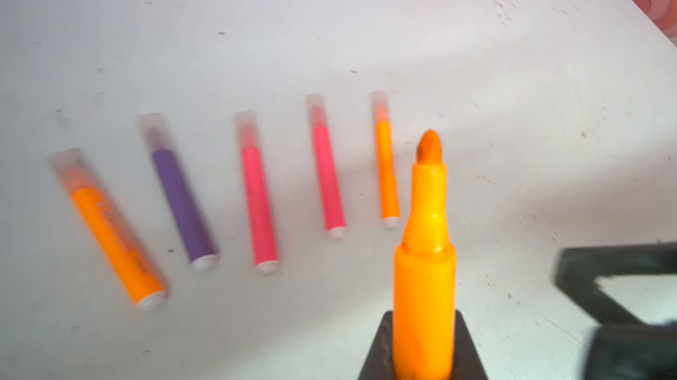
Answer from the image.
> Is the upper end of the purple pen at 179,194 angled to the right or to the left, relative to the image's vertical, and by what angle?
22° left
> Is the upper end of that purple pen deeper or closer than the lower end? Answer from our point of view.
deeper
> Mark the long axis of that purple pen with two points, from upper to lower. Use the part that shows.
147,114 and 208,269
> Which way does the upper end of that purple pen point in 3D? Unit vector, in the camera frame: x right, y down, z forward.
[-0.49, -0.78, 0.40]
